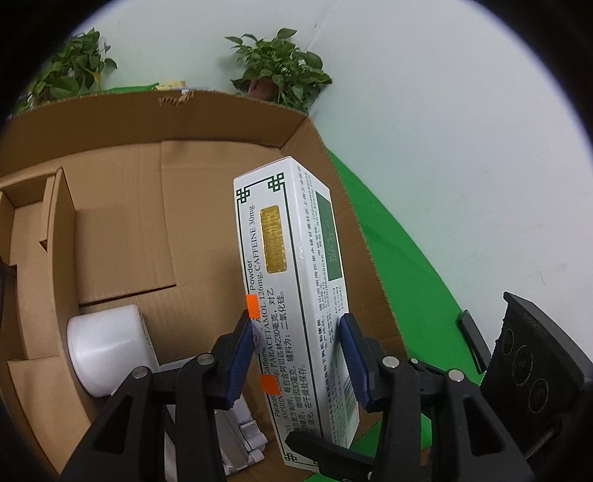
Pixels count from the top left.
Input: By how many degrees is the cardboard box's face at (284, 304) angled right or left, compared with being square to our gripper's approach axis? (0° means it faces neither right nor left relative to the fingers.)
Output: left by 24 degrees
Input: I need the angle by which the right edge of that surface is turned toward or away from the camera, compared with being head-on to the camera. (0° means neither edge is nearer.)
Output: toward the camera by 26 degrees
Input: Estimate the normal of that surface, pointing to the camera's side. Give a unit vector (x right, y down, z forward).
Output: (-0.38, -0.08, -0.92)
